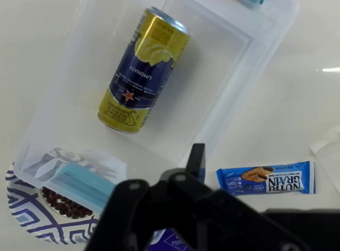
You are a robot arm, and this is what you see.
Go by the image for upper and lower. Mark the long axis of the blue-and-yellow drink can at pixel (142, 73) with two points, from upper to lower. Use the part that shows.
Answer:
(169, 16) and (116, 130)
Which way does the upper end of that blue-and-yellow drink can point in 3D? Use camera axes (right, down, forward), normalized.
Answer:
x=0.43, y=-0.84, z=-0.32
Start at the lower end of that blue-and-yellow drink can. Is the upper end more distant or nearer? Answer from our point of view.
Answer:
nearer
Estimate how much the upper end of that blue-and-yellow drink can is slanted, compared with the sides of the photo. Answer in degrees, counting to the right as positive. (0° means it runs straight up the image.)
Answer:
25
